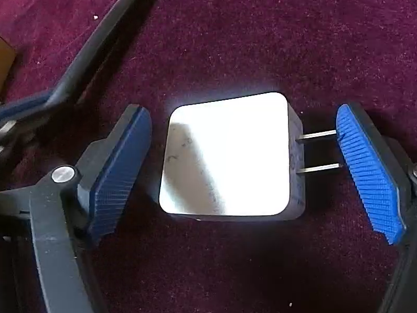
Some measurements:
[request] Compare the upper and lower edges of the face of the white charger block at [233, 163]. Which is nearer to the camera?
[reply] Lower
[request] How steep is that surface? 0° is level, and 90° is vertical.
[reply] 3 degrees
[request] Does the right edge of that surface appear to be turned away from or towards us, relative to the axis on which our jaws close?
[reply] Towards
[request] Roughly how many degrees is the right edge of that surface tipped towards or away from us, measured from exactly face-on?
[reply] Towards by 24 degrees
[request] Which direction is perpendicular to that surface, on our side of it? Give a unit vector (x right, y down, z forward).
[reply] (-0.47, -0.22, -0.86)
